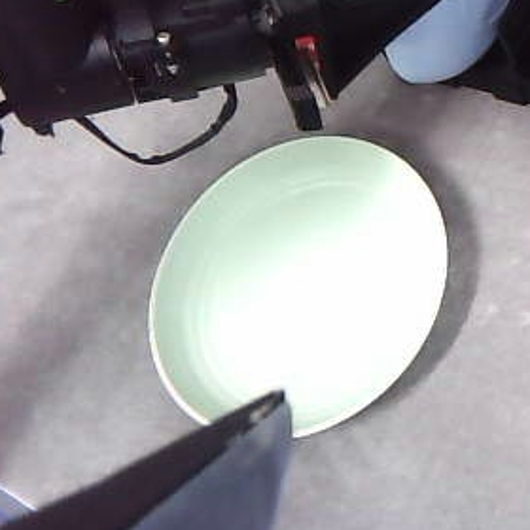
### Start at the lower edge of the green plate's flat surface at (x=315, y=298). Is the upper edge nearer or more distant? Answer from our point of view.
more distant

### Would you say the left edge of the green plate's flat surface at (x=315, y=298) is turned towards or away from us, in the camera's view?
away

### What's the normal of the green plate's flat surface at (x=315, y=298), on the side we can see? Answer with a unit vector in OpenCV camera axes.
[-0.52, -0.34, -0.79]

